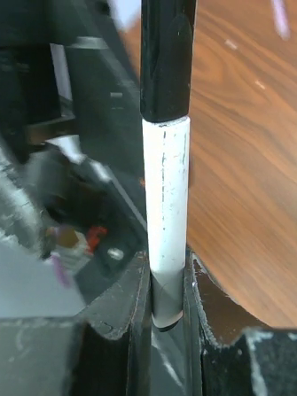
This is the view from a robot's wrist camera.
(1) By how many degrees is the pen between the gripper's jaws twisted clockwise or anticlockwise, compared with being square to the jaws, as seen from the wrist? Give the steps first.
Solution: Ends: upper x=164, y=0; lower x=168, y=328
Axis, lower to upper (right, down, forward): (-0.04, -0.82, -0.57)
Fingers: (0.04, -0.73, 0.68)
Result: 0 degrees
